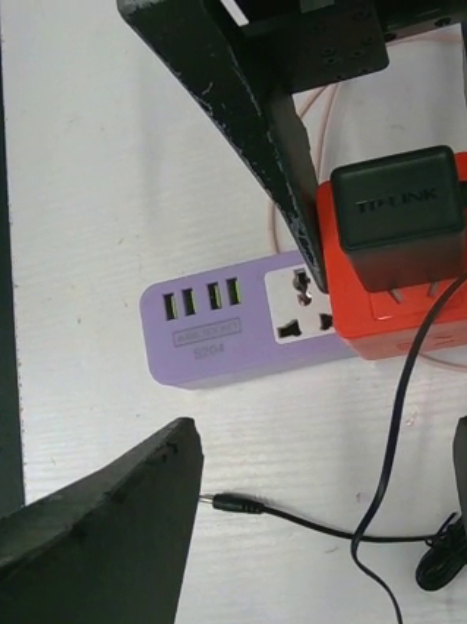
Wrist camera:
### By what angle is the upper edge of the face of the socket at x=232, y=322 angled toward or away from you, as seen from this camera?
12 degrees away.

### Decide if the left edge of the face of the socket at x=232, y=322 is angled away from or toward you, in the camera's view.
Away.

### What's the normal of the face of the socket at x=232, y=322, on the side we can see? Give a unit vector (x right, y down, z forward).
x=-0.35, y=-0.21, z=-0.91

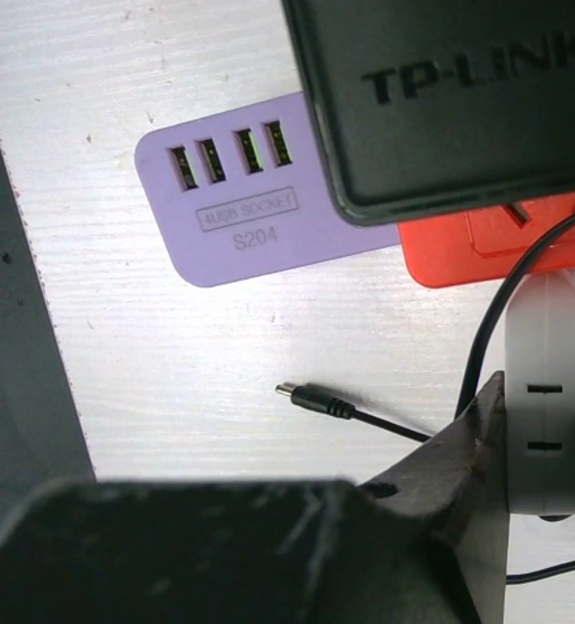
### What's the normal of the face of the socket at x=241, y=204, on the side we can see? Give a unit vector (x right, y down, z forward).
x=-0.48, y=0.27, z=-0.83

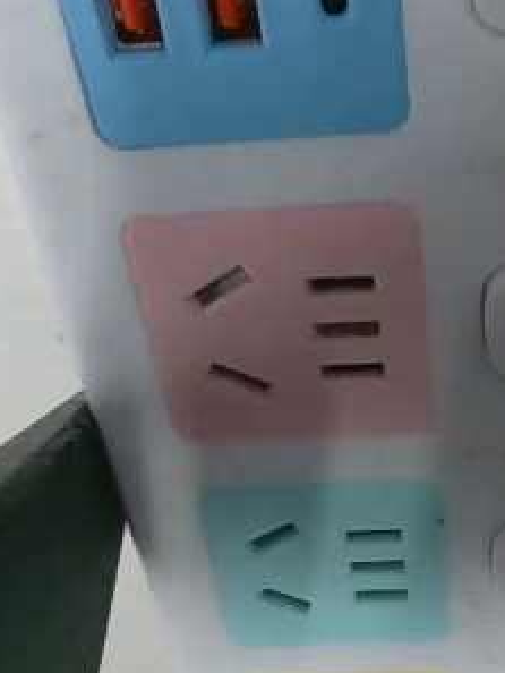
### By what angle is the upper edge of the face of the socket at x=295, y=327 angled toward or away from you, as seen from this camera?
34 degrees toward.

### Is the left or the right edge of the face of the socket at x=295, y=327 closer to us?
Right.

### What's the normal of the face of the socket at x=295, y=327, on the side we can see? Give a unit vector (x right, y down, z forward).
x=-0.17, y=0.57, z=-0.81

